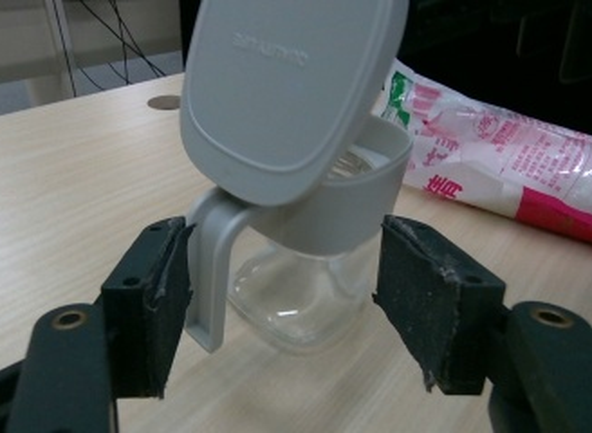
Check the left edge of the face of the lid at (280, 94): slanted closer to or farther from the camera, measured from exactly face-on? farther from the camera
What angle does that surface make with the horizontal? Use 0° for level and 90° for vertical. 67 degrees
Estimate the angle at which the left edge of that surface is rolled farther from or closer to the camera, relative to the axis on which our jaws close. farther from the camera by 36 degrees
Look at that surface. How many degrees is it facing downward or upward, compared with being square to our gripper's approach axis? upward by 12 degrees
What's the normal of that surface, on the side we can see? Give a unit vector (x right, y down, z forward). (-0.50, 0.08, -0.86)
